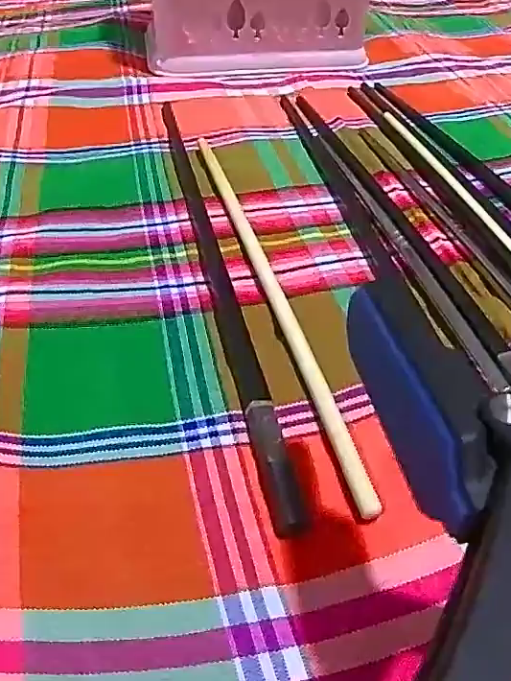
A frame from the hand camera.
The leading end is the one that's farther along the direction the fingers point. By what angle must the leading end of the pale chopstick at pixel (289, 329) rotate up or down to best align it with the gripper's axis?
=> turn it down by 11°
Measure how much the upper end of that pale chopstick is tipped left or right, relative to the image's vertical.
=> left by 25°
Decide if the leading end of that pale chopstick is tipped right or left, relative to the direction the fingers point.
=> left
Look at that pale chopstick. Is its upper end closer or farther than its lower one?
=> farther
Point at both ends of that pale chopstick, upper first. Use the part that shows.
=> (200, 138) and (375, 518)
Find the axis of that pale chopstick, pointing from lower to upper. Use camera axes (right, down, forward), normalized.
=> x=-0.28, y=-0.71, z=0.64
